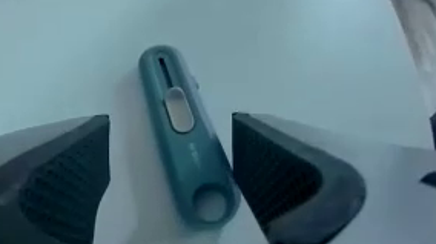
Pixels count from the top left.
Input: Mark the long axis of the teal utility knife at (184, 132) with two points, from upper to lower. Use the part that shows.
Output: (154, 46) and (219, 226)
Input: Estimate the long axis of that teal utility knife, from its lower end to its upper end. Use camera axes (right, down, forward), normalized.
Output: [-0.39, -0.87, 0.29]
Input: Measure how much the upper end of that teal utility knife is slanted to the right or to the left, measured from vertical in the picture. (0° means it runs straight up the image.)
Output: Left by 20°
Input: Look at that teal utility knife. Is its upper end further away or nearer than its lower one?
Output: Further away
